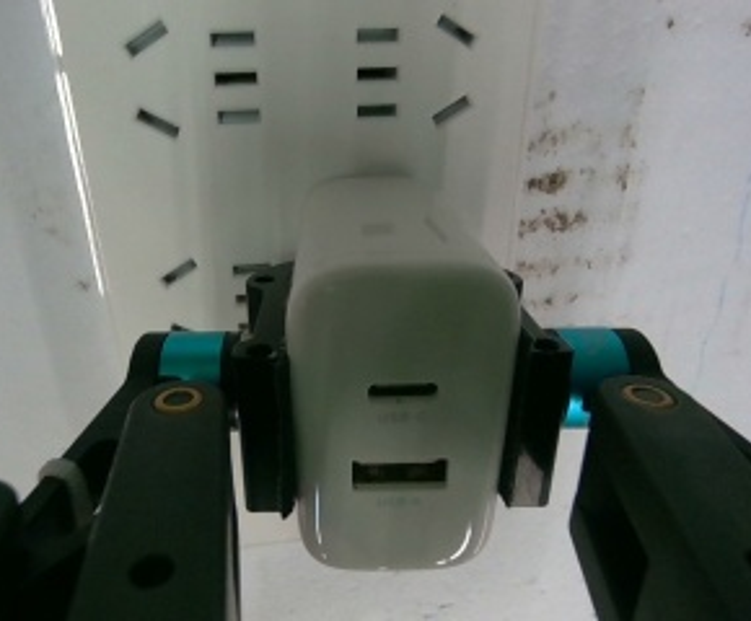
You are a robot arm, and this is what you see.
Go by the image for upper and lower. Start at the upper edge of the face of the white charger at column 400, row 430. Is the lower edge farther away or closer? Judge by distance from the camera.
Farther away
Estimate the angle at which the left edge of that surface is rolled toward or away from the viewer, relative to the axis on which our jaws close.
2 degrees toward
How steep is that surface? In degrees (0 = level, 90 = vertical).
7 degrees
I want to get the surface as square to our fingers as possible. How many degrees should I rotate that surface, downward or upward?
Turn it 4 degrees up
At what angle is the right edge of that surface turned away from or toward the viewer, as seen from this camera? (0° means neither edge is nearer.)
10 degrees away
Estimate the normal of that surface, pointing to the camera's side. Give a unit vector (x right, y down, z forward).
x=0.12, y=0.37, z=-0.92
